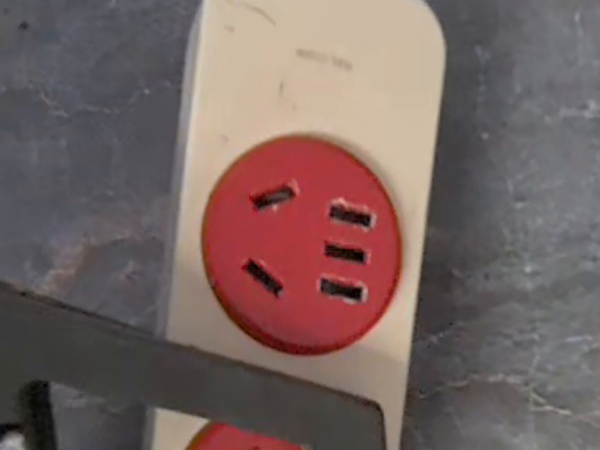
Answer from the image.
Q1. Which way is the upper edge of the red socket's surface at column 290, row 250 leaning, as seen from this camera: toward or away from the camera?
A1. away from the camera

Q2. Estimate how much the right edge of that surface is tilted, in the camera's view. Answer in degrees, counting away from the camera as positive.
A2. 10

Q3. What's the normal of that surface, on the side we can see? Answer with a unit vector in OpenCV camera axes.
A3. (0.17, -0.17, -0.97)

